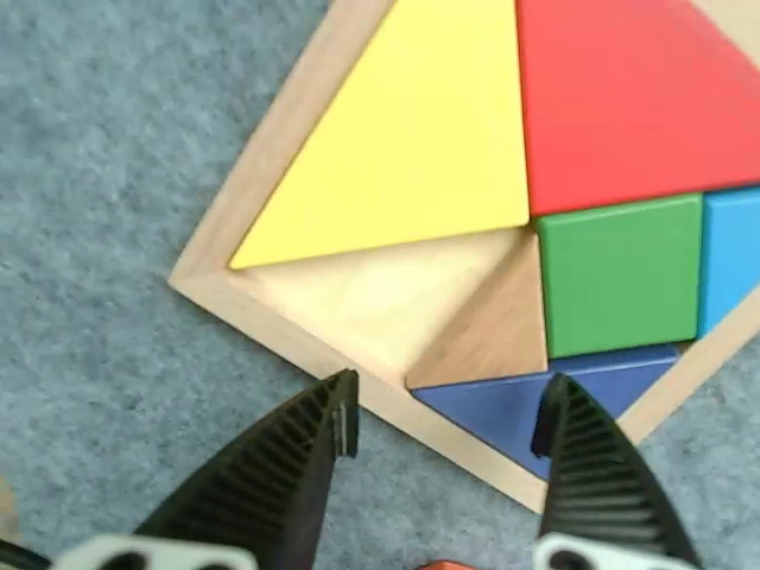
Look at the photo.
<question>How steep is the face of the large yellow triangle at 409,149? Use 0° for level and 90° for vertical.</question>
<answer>1 degree</answer>
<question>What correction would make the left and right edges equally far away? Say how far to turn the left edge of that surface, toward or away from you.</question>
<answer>0 degrees</answer>
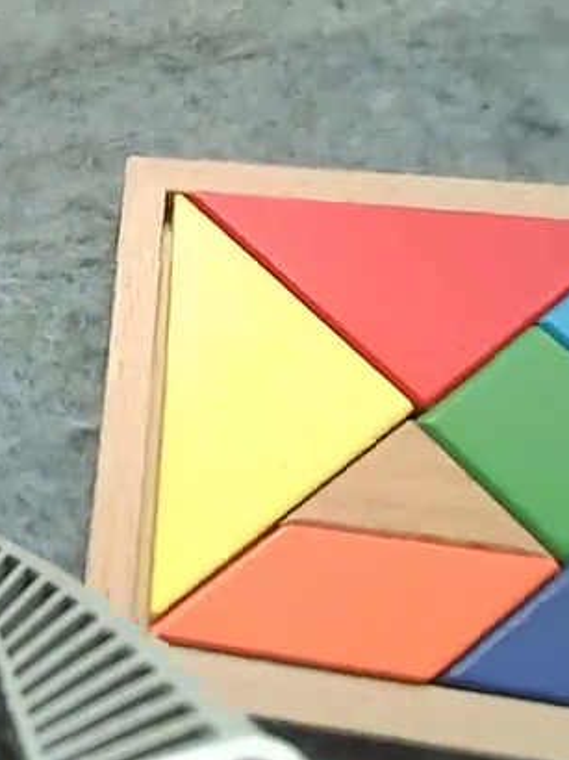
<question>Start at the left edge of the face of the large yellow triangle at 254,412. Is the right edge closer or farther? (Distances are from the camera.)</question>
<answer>farther</answer>
